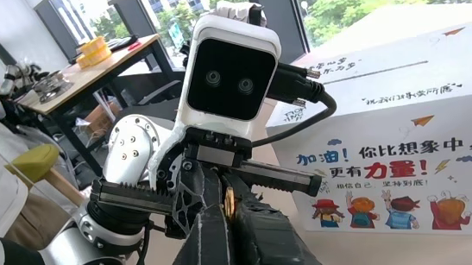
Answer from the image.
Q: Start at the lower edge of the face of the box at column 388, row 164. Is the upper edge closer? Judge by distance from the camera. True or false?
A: true
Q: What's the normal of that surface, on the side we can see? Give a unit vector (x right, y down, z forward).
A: (-0.33, 0.53, -0.78)
